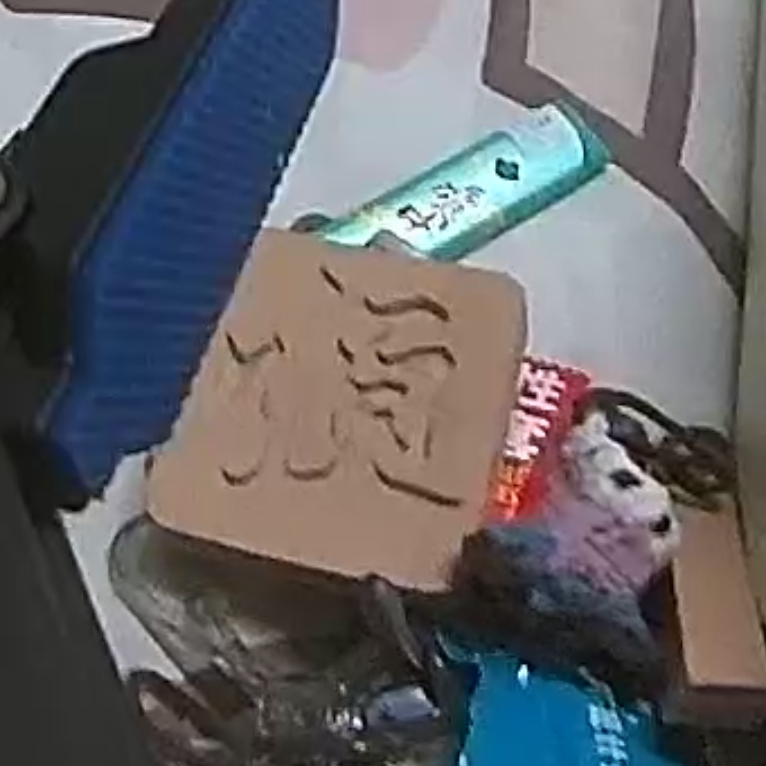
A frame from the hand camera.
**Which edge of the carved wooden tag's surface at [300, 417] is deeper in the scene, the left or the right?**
Left.

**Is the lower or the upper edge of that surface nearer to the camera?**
Lower.

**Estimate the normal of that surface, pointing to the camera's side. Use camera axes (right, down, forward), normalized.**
[-0.09, -0.45, -0.89]

